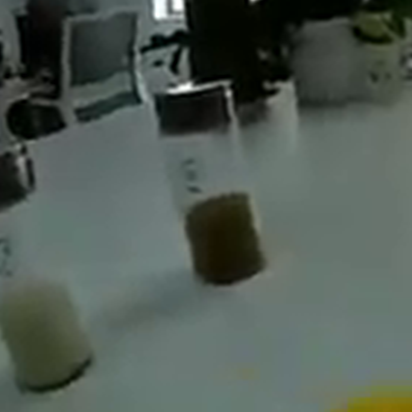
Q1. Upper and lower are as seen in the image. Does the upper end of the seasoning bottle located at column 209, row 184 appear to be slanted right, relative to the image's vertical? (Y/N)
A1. N

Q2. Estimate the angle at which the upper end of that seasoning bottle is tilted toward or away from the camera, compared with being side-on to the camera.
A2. Toward the camera by 15°.

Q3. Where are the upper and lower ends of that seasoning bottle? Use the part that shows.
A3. column 187, row 85 and column 237, row 282

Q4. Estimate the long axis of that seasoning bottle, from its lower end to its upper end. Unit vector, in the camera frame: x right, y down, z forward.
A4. x=-0.26, y=-0.92, z=-0.28

